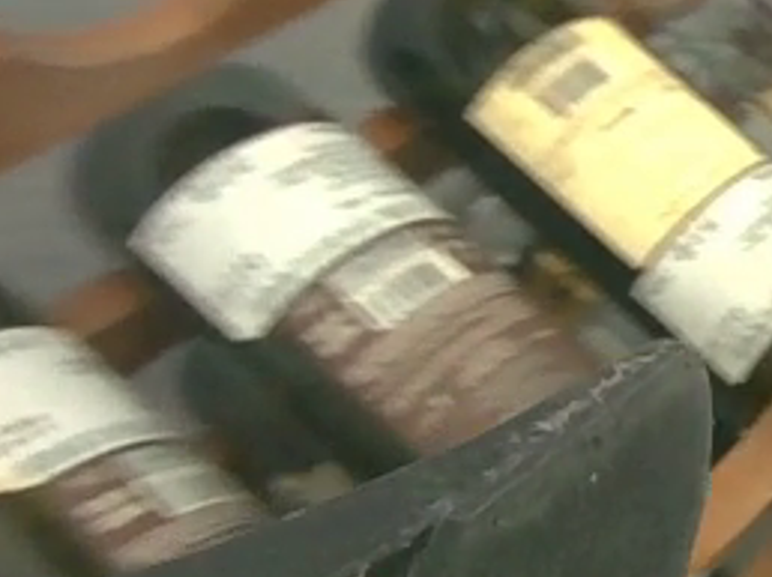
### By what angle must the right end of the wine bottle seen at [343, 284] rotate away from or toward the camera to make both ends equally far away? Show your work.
Ends: right [533, 443]; left [129, 105]
Axis, left to right (right, down, forward): x=0.67, y=0.63, z=-0.39
Result: Turn it away from the camera by 25 degrees

